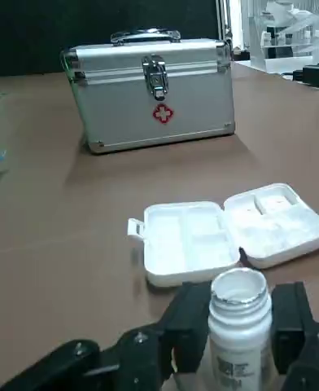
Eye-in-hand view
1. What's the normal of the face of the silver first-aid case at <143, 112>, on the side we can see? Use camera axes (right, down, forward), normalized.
x=0.08, y=0.44, z=-0.89
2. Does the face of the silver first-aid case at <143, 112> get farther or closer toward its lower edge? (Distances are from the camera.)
Farther
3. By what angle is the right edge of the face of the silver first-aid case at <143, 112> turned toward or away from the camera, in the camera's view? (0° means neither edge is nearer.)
Away by 2°
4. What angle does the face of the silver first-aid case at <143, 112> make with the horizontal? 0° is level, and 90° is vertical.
90°
